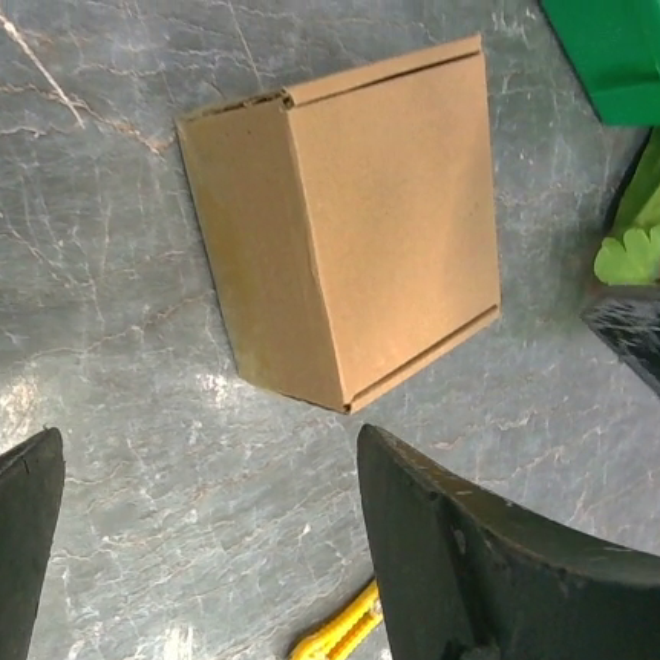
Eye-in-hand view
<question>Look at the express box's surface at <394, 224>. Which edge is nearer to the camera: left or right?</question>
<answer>Left</answer>
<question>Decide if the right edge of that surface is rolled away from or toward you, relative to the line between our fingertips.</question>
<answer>Away</answer>
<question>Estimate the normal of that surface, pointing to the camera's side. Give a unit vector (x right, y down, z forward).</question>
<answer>[0.70, 0.15, -0.70]</answer>
